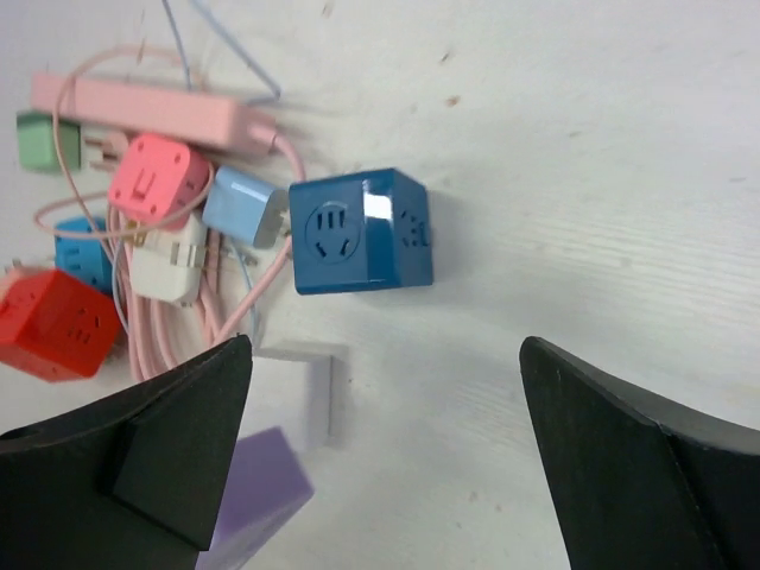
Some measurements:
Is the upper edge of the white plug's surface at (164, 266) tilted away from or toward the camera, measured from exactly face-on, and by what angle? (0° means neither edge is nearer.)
Away by 4 deg
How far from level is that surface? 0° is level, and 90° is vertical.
3 deg
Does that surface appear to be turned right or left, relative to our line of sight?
Left
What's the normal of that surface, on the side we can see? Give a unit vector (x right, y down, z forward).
(-0.40, -0.02, -0.91)
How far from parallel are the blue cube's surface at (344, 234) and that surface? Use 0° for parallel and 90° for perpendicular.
5 deg
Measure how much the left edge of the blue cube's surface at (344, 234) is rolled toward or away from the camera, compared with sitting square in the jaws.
Away by 21 deg
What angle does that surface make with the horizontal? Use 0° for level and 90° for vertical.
2 deg
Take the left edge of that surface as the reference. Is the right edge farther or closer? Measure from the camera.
Closer
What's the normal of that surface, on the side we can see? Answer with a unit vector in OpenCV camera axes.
(-0.38, 0.05, -0.92)
